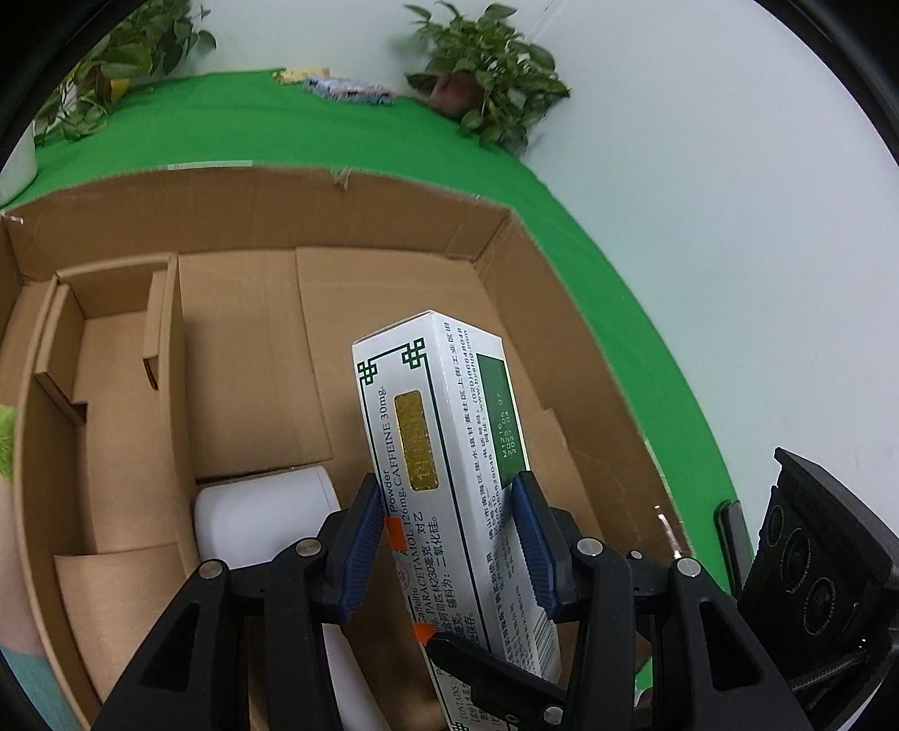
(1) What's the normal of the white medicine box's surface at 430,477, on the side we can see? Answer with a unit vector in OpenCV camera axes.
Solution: x=-0.42, y=-0.12, z=-0.90
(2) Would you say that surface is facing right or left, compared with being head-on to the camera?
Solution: Left.
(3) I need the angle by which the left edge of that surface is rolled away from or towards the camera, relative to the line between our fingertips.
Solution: 26° away.
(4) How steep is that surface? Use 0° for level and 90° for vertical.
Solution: 59°.
